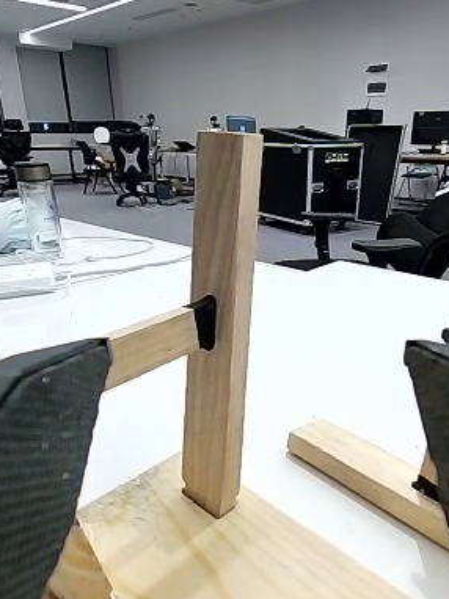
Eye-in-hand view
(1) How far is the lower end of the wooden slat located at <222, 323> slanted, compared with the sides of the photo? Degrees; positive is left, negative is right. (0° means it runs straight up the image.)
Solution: 3
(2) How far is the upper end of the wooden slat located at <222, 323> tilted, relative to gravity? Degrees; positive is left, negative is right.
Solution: -6
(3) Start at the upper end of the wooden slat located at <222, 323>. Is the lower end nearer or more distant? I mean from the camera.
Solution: more distant
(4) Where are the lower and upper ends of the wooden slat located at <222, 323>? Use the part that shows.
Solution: <211, 516> and <233, 133>
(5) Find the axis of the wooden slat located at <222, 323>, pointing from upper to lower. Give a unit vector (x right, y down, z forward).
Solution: (-0.06, 0.99, 0.12)
